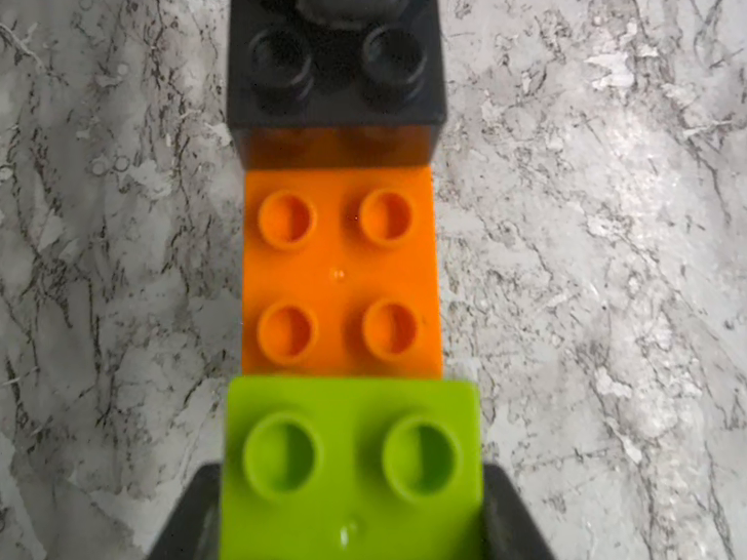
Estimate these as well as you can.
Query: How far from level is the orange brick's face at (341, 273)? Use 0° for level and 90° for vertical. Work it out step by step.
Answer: Normal (right, down, forward): x=0.06, y=-0.10, z=-0.99
Up: x=0.09, y=-0.05, z=-0.99
Result: 3°
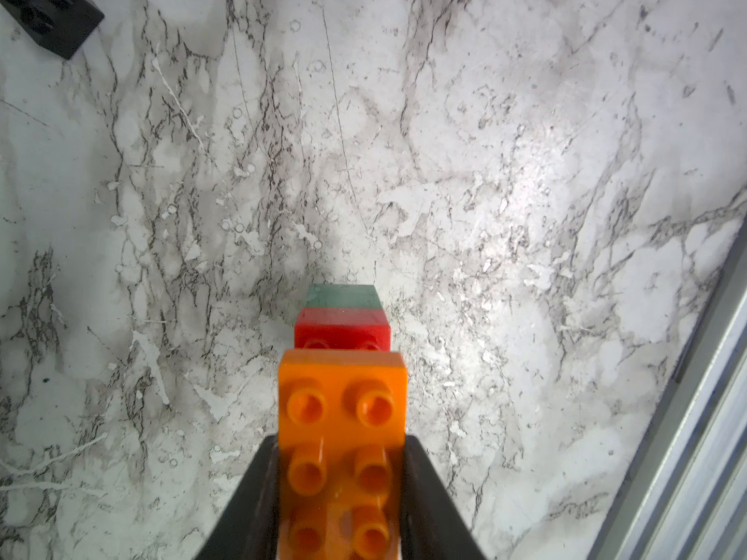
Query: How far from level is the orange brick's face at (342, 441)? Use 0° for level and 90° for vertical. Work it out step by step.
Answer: Normal (right, down, forward): x=0.09, y=0.10, z=-0.99
Up: x=0.12, y=0.22, z=-0.97
Result: 7°
